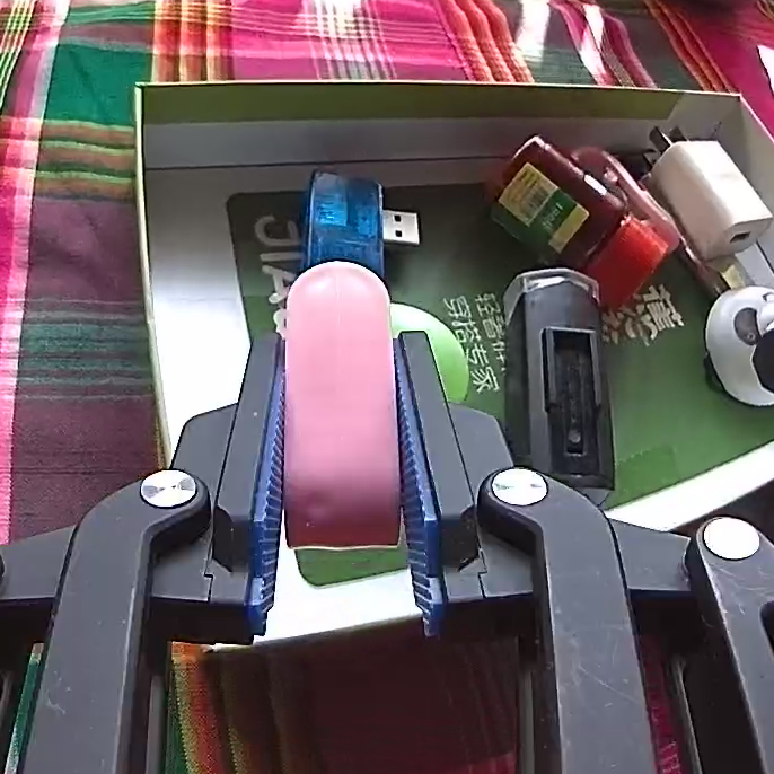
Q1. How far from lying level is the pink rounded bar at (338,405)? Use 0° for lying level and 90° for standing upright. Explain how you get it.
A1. Ends: upper (333,262); lower (344,547)
Axis, lower to upper (right, down, forward): [-0.07, -0.94, 0.32]
Up: [0.26, -0.41, -0.87]
Result: 5°

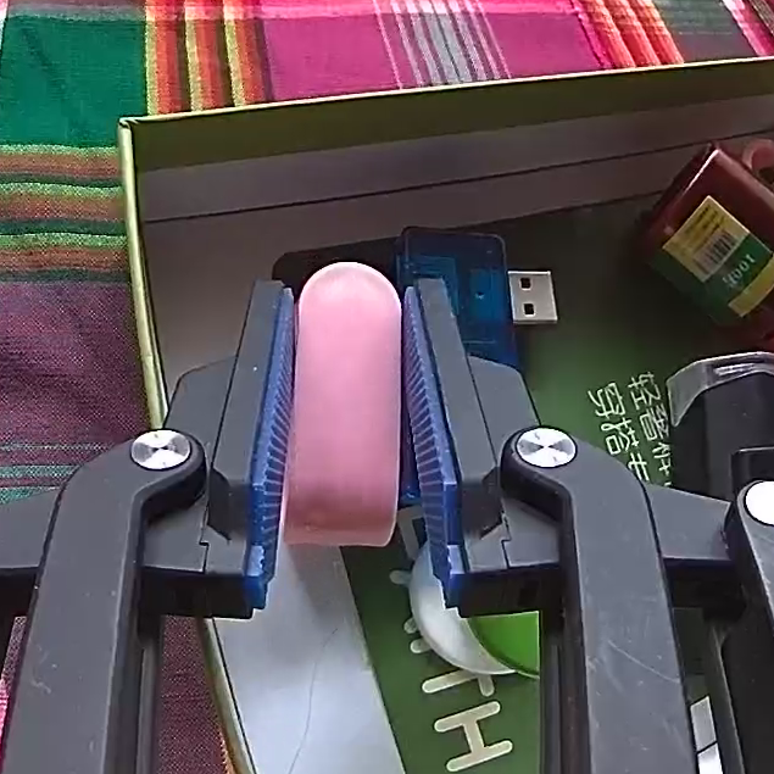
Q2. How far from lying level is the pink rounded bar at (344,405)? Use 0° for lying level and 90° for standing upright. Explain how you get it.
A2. Ends: upper (351,262); lower (337,546)
Axis, lower to upper (right, down, forward): [0.03, -0.98, 0.18]
Up: [0.23, -0.29, -0.93]
Result: 7°

